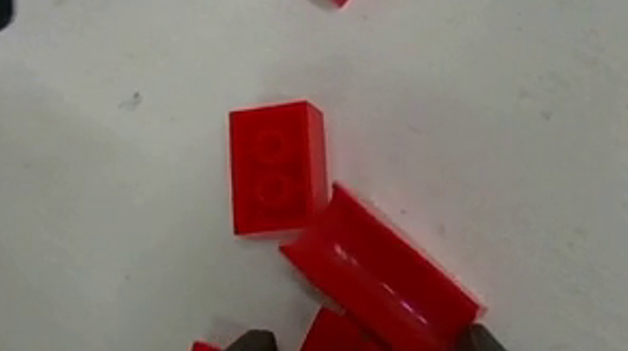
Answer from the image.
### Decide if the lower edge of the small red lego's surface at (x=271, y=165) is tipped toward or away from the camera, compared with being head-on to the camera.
toward the camera

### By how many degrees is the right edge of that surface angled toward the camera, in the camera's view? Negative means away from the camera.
21

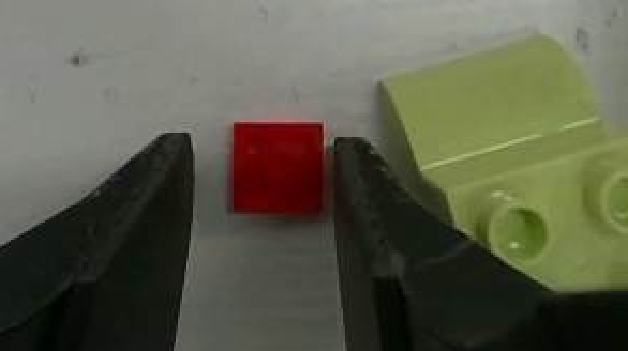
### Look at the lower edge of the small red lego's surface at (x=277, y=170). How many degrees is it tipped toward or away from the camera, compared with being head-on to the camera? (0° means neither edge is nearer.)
5 deg away from the camera

